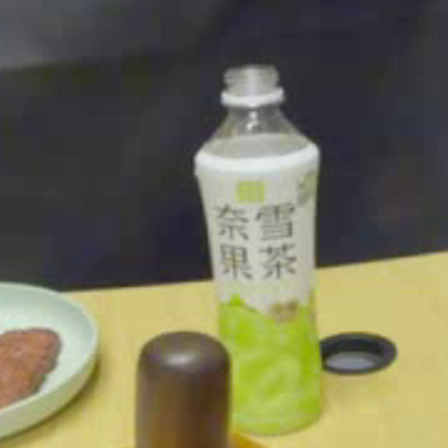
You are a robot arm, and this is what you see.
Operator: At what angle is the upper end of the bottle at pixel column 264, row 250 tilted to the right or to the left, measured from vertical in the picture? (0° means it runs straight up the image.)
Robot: left by 6°
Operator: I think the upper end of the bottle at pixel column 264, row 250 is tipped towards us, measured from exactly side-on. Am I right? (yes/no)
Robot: yes
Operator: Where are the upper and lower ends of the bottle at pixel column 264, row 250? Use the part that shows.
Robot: column 243, row 66 and column 281, row 434
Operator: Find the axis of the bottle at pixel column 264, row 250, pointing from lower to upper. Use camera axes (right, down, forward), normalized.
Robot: (-0.10, -0.95, -0.30)
